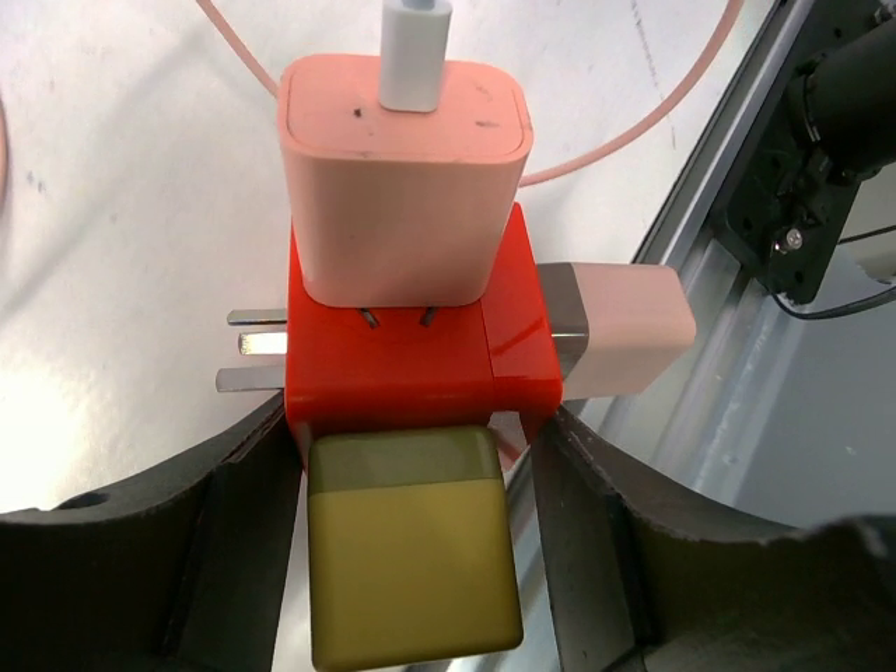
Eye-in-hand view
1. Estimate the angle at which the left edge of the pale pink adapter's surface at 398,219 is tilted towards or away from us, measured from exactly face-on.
4° towards us
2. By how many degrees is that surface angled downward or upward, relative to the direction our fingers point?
7° downward
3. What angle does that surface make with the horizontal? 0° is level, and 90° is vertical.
65°
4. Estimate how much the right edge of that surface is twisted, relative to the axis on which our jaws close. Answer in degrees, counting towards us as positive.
-7
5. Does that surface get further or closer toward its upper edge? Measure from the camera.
closer
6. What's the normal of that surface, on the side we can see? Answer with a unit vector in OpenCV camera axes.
[0.10, 0.84, -0.54]
